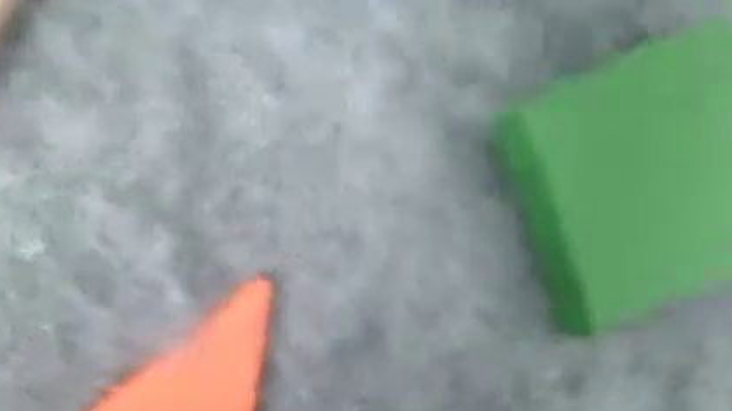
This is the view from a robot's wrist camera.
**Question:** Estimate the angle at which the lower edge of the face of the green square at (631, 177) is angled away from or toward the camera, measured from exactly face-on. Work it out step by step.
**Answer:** Normal (right, down, forward): x=0.31, y=-0.04, z=-0.95
Result: Toward by 3 degrees.

